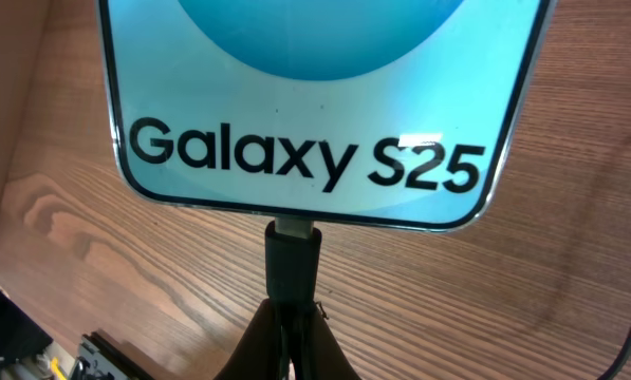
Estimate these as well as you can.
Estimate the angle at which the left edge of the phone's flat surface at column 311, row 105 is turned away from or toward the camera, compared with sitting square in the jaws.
6 deg away

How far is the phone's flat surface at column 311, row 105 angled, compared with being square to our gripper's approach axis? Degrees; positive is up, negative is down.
3

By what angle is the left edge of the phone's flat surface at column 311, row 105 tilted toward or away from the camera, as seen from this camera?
2 deg away

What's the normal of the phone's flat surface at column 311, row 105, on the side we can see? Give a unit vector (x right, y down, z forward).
x=-0.03, y=0.36, z=-0.93

